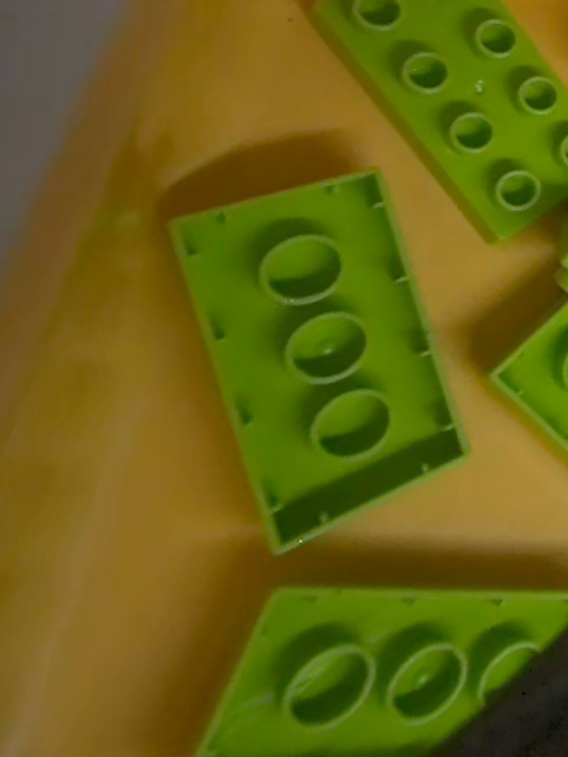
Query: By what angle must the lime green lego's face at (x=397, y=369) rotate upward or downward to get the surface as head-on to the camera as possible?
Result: Turn it upward by 1°
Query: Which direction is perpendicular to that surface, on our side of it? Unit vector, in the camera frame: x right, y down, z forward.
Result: (0.05, 0.01, -1.00)
